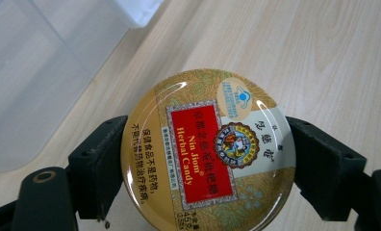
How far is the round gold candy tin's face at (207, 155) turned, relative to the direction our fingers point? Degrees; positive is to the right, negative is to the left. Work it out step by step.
Normal (right, down, forward): [0.01, -0.18, -0.98]
Fingers: [-0.02, -0.30, 0.95]
Result: -1
